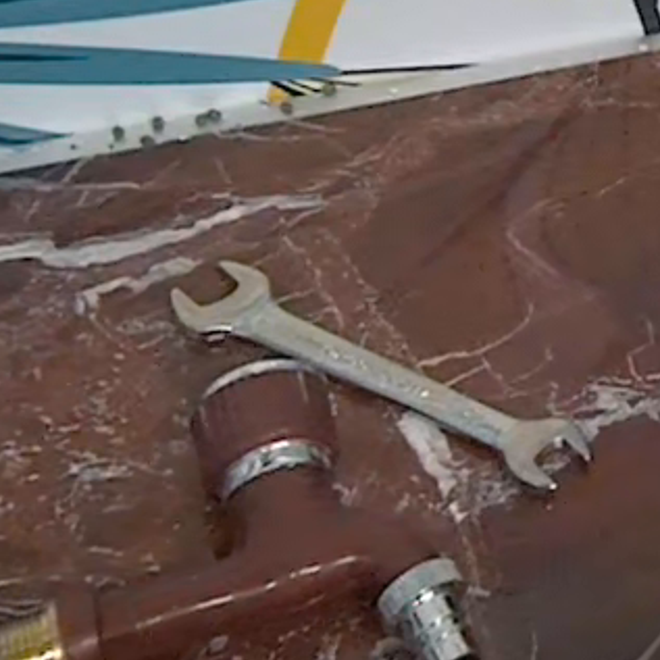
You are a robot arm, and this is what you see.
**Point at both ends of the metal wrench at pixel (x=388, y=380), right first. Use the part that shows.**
(x=581, y=471) and (x=179, y=281)

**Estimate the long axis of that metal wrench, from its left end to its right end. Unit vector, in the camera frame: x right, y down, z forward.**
x=0.81, y=0.41, z=-0.41

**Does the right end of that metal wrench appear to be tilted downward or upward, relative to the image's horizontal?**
downward

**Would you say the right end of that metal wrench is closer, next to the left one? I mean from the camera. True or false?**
true

